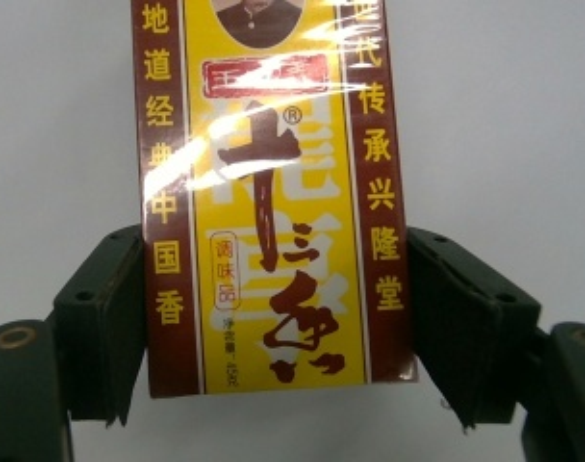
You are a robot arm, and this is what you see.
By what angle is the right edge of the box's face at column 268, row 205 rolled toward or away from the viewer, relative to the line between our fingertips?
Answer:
2° toward
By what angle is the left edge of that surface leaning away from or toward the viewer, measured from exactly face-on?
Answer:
3° toward
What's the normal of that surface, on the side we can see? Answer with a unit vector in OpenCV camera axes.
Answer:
x=0.11, y=-0.04, z=-0.99
